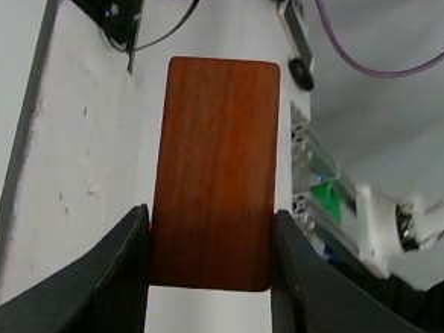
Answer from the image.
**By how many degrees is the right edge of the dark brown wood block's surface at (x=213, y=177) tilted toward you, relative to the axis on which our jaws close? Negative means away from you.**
2

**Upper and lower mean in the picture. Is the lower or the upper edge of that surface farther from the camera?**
Upper

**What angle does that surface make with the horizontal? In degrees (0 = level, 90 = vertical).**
65°

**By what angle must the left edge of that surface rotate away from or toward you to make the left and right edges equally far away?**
Turn it toward me by 4°

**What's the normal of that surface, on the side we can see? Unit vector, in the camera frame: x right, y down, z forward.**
[-0.05, -0.24, -0.97]

